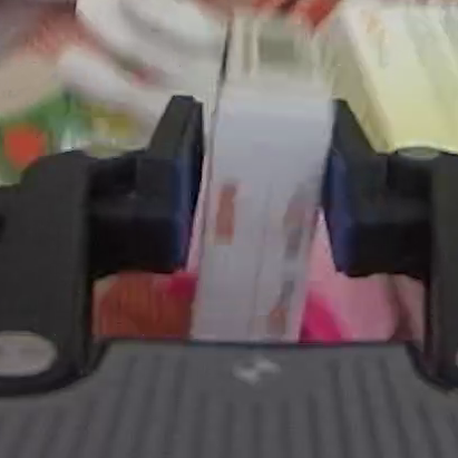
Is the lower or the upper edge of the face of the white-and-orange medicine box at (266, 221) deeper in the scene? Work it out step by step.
Normal (right, down, forward): x=-0.10, y=0.35, z=-0.93
Result: lower
